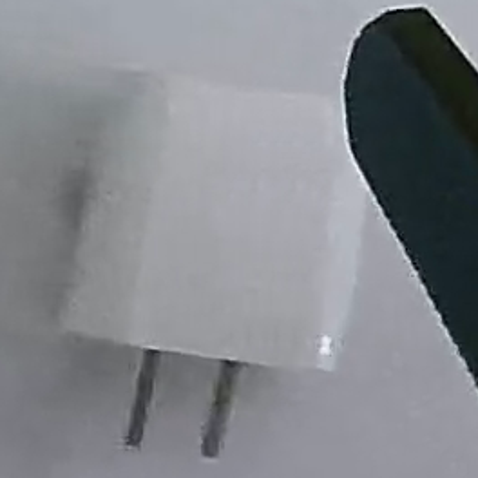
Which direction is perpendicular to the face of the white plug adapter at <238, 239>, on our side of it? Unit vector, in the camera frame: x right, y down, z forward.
[0.30, -0.03, -0.95]
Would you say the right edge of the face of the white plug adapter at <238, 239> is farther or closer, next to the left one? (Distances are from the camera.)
farther
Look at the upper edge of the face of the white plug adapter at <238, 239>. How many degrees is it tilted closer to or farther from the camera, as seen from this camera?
farther by 2°
